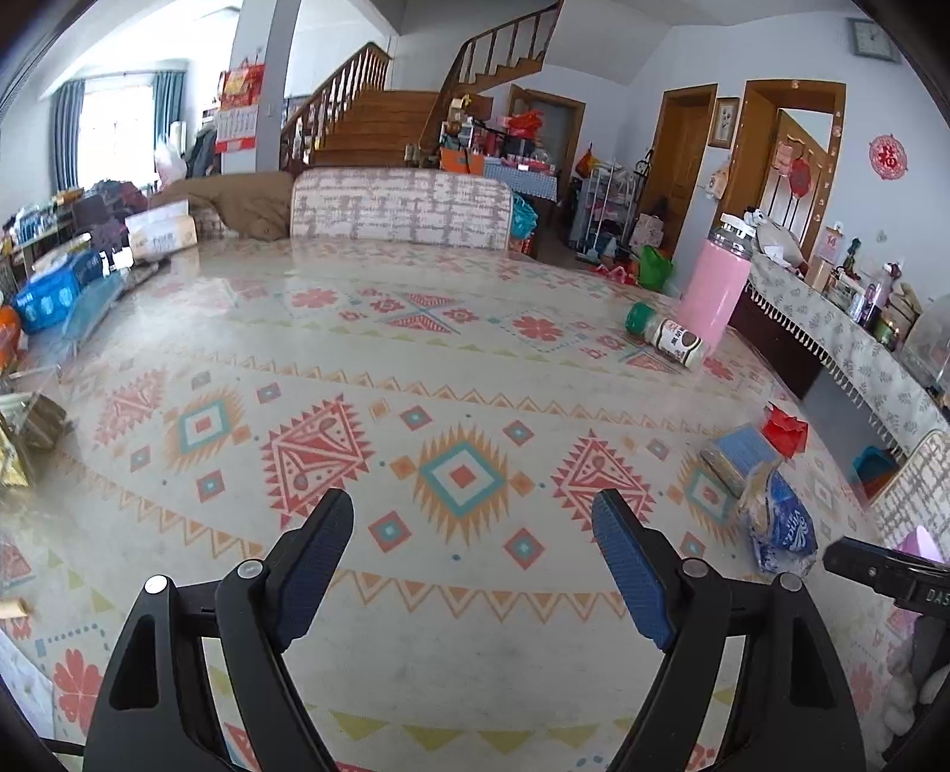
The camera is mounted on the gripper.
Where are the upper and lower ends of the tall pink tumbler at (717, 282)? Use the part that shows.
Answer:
(738, 218) and (690, 346)
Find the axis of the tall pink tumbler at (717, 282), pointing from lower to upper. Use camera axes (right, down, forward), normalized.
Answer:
[0.16, -0.81, -0.57]
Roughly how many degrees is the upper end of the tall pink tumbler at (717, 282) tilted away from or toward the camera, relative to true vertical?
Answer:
away from the camera by 2°
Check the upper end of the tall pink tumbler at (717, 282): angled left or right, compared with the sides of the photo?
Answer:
right
